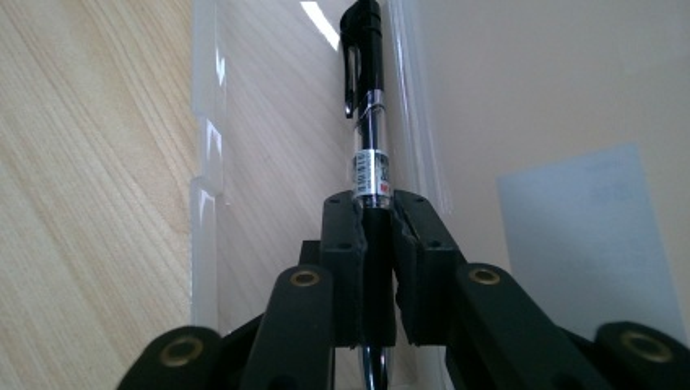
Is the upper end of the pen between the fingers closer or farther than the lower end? farther
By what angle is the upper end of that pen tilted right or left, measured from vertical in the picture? 4° left
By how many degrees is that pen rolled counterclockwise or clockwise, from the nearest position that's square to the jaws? 4° counterclockwise
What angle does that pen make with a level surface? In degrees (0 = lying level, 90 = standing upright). 3°
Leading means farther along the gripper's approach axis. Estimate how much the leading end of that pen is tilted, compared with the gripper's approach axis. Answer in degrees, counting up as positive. 57
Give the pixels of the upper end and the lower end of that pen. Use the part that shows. (358,0) and (388,388)
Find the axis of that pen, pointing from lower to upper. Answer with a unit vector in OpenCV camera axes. x=-0.05, y=-0.97, z=0.25
